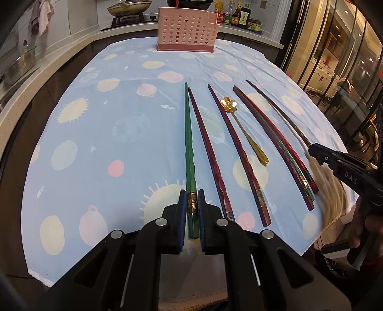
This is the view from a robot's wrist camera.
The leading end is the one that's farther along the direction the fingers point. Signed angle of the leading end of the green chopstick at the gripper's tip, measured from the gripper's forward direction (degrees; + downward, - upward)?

-39

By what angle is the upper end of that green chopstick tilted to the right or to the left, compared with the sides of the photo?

Left by 3°.

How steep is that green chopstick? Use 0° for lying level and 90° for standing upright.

2°.

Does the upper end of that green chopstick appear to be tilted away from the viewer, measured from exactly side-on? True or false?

True.

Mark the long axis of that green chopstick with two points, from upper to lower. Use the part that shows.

x=186, y=82 and x=194, y=239

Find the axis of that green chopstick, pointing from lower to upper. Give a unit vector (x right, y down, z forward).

[-0.05, -0.82, 0.57]

